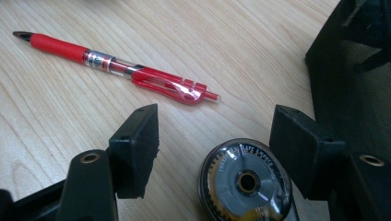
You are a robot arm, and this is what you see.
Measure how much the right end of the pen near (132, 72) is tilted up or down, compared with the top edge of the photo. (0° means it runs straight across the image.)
19 deg down
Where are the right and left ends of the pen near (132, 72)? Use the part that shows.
(217, 101) and (13, 32)
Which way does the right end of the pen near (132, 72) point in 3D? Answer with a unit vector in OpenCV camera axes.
[0.95, 0.32, -0.03]
